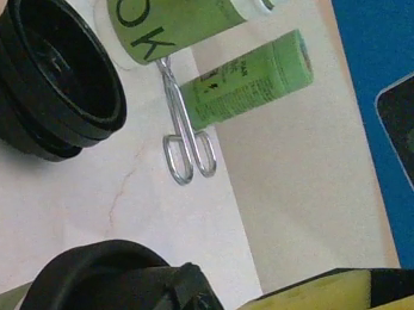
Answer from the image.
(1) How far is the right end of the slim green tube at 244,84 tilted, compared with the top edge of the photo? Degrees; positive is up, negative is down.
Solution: 23
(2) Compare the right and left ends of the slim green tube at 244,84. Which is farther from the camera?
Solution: The left end
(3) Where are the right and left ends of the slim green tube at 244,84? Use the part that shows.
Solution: 308,57 and 186,108
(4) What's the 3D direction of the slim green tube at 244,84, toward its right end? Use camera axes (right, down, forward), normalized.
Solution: (0.91, -0.29, -0.31)
